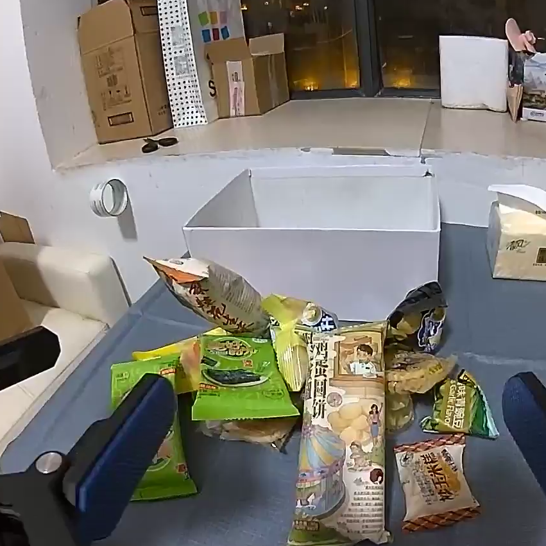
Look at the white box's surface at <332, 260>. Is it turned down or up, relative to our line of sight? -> down
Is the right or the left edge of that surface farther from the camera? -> the left edge
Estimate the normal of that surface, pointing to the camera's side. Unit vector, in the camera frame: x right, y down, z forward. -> (-0.29, 0.57, -0.77)
